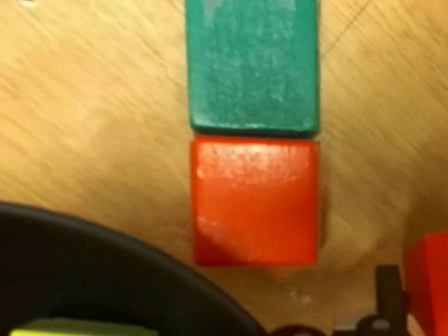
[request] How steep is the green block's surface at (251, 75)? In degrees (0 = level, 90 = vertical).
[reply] 0°
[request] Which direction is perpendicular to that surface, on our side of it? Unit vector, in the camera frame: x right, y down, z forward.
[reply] (-0.03, -0.07, -1.00)
